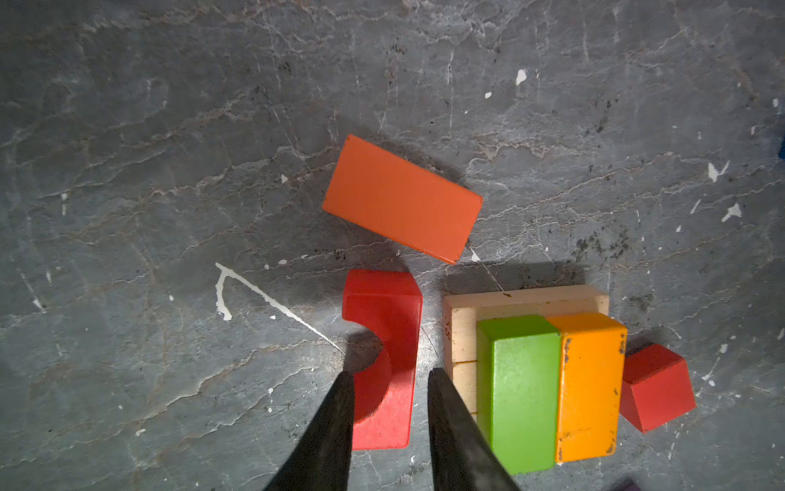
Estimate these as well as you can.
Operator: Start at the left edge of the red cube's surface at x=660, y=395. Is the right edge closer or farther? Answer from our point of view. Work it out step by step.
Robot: Normal (right, down, forward): x=0.08, y=0.20, z=-0.98
Result: farther
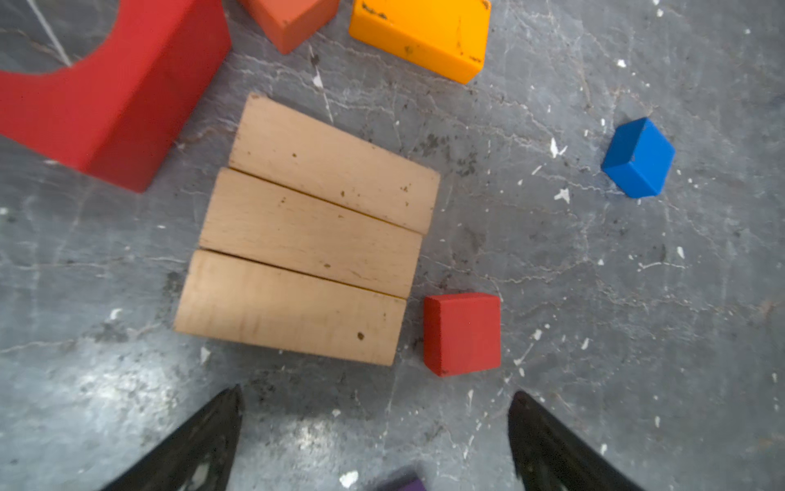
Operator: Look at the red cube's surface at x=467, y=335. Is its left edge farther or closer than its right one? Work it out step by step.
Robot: Normal (right, down, forward): x=0.35, y=-0.02, z=-0.93
Result: closer
